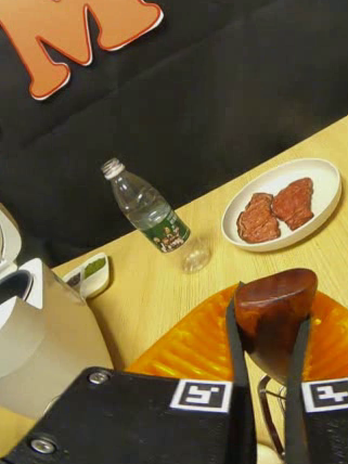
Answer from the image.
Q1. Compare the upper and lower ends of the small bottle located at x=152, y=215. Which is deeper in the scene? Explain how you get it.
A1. Ends: upper x=104, y=163; lower x=204, y=265
Axis, lower to upper (right, down, forward): (-0.63, -0.71, -0.32)
Result: Lower

